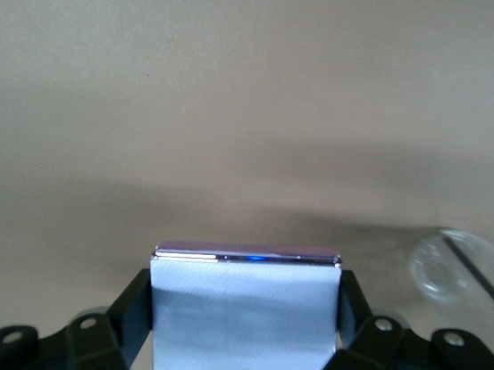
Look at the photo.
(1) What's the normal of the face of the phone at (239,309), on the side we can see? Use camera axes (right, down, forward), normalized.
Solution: [-0.09, 0.21, -0.97]
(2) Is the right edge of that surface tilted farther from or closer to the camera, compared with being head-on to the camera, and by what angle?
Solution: 7° closer to the camera
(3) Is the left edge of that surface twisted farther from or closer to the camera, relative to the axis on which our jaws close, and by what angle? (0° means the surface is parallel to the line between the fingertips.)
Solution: 1° farther from the camera
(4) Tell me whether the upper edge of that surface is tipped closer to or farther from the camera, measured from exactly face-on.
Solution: closer to the camera
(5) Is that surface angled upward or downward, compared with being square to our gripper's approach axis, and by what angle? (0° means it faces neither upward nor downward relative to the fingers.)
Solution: 1° downward
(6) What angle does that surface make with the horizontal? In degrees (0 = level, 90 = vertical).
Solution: 5°
